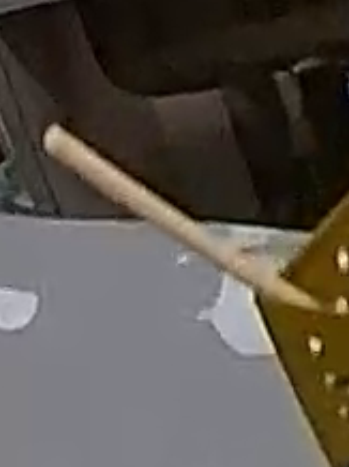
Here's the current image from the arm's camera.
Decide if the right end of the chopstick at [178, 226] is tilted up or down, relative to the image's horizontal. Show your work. Ends: right [318, 312]; left [44, 132]
Result: Down.
